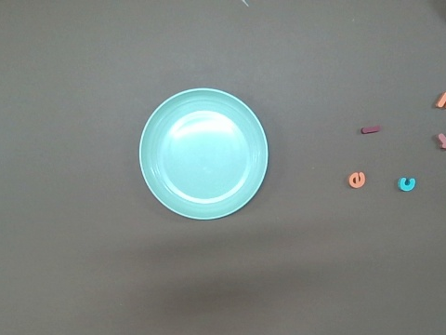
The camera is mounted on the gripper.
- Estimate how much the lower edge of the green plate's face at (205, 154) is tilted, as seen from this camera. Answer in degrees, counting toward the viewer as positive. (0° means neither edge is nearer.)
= 0
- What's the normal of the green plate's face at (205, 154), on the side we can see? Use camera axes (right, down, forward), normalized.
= x=0.01, y=0.03, z=-1.00
